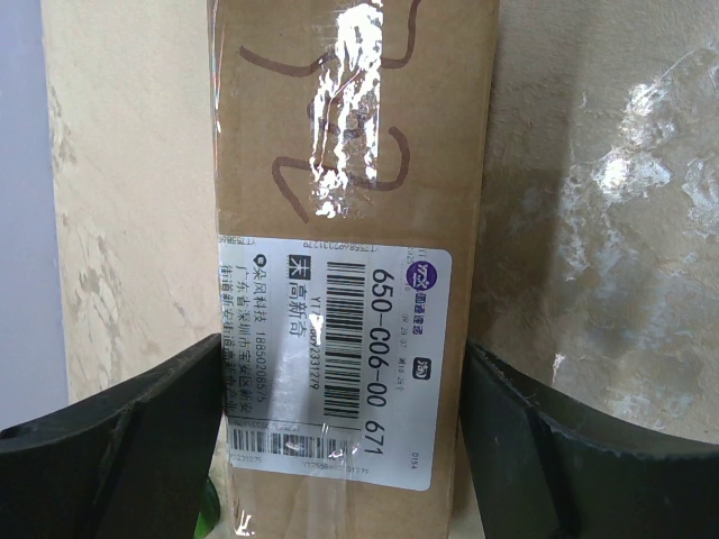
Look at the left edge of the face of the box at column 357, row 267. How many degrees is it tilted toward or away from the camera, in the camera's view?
6° away from the camera
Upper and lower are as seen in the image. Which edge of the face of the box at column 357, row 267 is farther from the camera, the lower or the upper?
The lower edge
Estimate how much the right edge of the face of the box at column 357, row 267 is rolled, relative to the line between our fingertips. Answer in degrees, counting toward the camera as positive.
6
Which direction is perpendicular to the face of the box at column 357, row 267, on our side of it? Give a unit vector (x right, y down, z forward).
x=-0.10, y=0.19, z=-0.98
